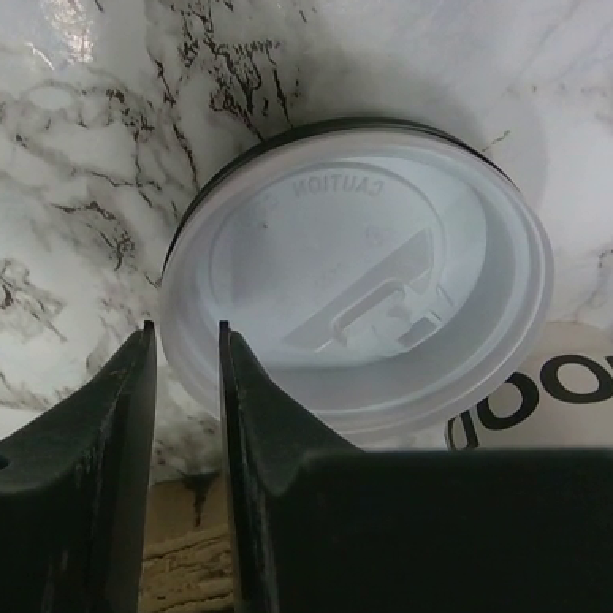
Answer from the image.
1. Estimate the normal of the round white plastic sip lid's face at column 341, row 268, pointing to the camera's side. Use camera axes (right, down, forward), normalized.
x=0.15, y=0.69, z=-0.71
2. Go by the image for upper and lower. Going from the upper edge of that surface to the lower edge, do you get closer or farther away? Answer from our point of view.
farther away
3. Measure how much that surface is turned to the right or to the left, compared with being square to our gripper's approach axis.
2 deg to the right
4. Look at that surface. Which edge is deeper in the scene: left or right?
the right edge
